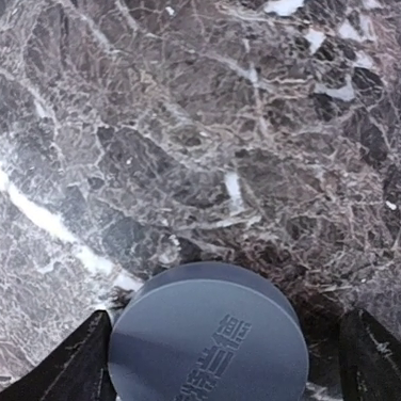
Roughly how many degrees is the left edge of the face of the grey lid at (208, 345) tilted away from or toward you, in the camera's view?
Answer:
away from me by 3°
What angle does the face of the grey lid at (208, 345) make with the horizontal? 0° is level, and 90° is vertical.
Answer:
2°
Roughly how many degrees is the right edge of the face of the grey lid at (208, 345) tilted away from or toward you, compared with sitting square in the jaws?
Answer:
0°
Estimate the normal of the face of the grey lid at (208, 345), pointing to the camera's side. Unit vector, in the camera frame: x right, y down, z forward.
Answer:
x=-0.08, y=0.07, z=-0.99
